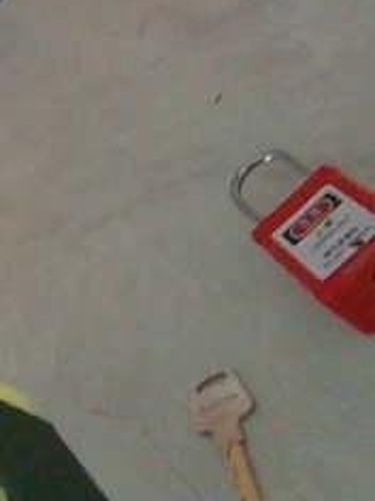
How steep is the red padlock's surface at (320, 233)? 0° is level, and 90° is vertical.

1°

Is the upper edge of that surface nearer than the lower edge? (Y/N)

N

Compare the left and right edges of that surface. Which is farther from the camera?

Left

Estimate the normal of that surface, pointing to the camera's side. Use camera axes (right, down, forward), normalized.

x=-0.64, y=-0.50, z=-0.59

